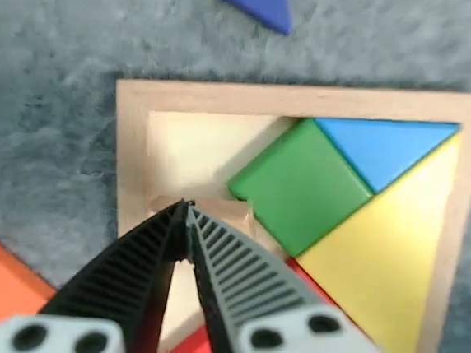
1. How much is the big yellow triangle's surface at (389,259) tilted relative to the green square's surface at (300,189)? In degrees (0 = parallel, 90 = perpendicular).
2°
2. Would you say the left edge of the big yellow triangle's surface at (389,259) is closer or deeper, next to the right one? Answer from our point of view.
closer
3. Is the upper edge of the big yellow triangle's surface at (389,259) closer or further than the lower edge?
closer
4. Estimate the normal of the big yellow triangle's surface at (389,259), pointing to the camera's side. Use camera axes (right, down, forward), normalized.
(0.09, 0.27, -0.96)
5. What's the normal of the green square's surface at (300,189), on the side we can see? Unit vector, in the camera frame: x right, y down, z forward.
(0.06, 0.26, -0.96)
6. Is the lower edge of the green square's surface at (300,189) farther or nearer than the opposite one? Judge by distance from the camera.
farther
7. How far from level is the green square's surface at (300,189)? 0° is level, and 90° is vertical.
1°
